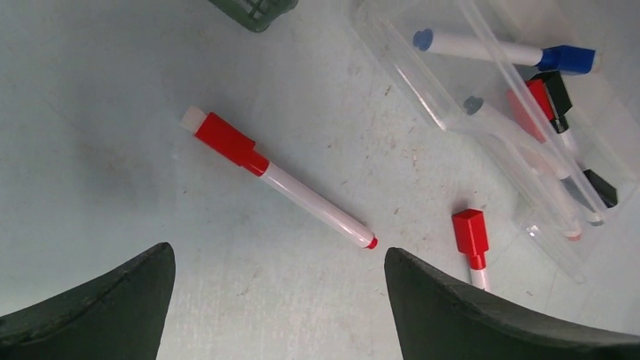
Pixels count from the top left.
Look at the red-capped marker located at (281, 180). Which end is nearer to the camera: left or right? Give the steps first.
Ends: left (186, 112); right (374, 247)
Axis, right to left (right, down, forward): (-0.72, -0.54, -0.44)
Result: left
